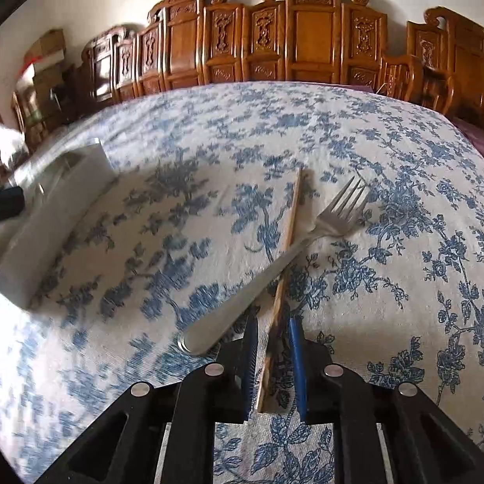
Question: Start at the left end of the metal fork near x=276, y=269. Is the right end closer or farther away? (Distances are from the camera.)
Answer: farther away

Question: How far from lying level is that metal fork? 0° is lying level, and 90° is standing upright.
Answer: 1 degree

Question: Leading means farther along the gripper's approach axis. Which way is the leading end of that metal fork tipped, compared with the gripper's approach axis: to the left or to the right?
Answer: right

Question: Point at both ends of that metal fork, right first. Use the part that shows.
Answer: x=368, y=186 and x=182, y=351

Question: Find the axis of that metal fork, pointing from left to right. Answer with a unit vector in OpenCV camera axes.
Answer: (0.74, -0.56, 0.38)

